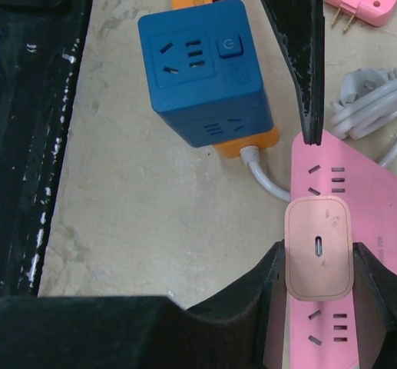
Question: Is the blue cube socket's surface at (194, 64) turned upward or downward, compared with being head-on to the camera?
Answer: up

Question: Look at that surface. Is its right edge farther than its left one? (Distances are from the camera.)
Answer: no

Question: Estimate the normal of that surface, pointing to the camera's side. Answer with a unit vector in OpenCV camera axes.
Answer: (-0.29, -0.17, -0.94)

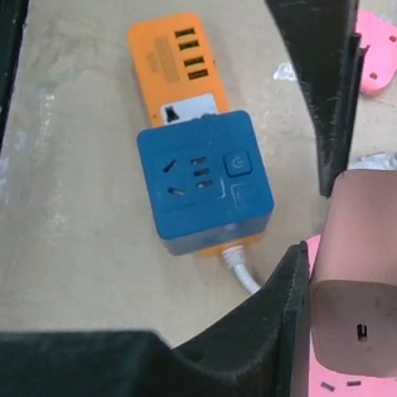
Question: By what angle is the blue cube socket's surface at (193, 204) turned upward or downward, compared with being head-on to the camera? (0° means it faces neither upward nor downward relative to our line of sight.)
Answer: up by 11 degrees

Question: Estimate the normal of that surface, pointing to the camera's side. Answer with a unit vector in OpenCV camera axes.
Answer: (-0.03, -0.20, -0.98)

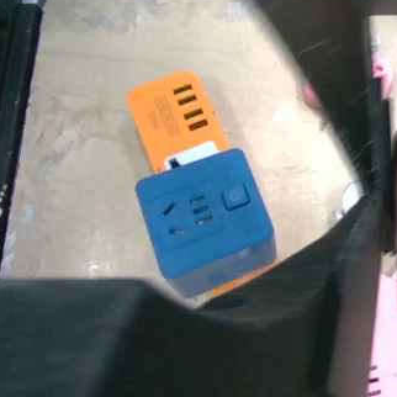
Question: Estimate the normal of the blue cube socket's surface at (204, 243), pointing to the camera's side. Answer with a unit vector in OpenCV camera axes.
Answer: (-0.14, -0.32, -0.94)

